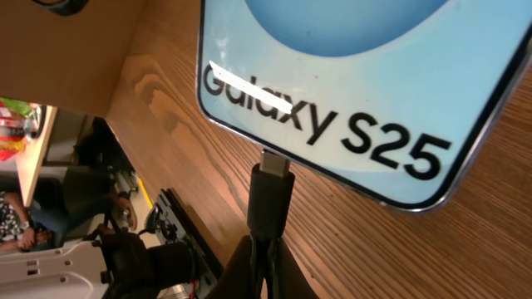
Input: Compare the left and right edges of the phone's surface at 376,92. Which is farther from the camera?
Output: left
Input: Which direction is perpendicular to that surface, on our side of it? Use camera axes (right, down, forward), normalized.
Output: x=-0.58, y=0.22, z=-0.78
